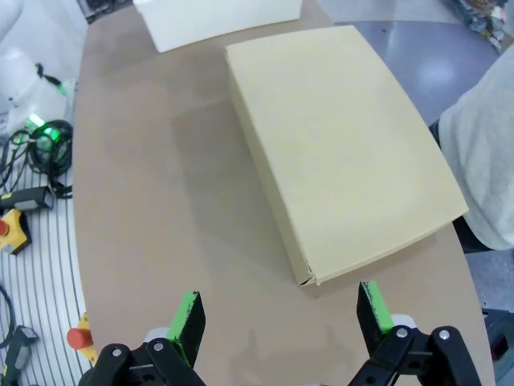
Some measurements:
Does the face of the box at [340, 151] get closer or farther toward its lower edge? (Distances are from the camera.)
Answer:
Closer.
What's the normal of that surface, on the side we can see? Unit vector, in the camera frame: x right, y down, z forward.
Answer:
(-0.07, -0.39, -0.92)
